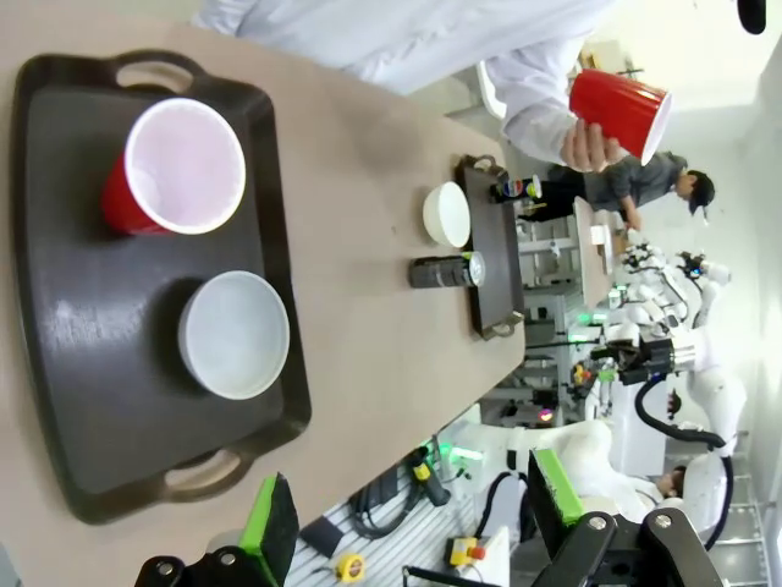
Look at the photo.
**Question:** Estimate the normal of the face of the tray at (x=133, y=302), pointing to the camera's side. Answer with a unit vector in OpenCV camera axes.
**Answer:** (0.82, -0.06, -0.57)

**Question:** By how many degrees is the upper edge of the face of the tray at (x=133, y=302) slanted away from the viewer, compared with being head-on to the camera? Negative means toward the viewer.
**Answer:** 3

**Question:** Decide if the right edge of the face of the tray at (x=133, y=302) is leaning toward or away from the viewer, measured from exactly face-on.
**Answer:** Away.

